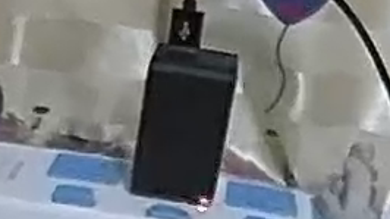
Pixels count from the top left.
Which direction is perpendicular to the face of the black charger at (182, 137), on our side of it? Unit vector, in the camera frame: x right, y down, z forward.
[0.02, 0.28, -0.96]
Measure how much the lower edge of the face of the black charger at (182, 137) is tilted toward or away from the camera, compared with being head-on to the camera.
Away by 18 degrees.
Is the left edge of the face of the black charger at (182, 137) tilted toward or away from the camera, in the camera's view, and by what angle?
Toward by 1 degree.
